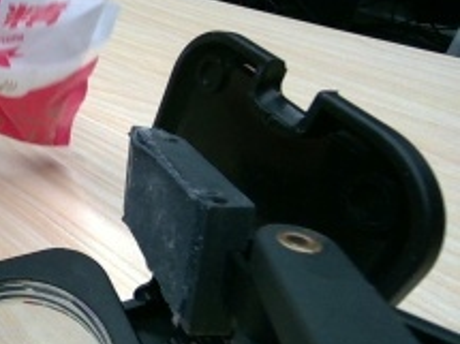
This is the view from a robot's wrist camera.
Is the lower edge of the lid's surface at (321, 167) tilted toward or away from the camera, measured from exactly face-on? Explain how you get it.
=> Normal (right, down, forward): x=-0.80, y=0.10, z=-0.59
Result: away from the camera
